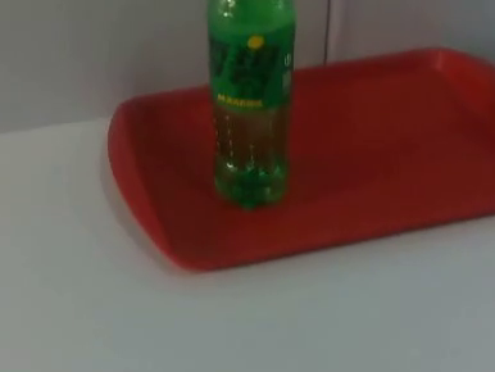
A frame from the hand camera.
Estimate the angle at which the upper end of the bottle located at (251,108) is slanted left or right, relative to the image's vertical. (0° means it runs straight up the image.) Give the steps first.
Ends: upper (253,0); lower (250,208)
Result: Right by 1°

